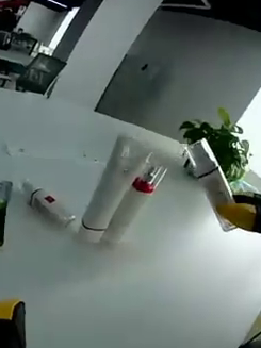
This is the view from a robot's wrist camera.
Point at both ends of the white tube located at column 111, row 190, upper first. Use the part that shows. column 139, row 142 and column 85, row 239
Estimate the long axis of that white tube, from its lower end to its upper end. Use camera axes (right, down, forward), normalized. [0.48, -0.82, -0.32]
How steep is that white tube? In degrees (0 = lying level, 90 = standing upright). 88°
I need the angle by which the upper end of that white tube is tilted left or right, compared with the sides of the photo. 29° right
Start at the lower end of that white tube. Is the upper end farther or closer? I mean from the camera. closer
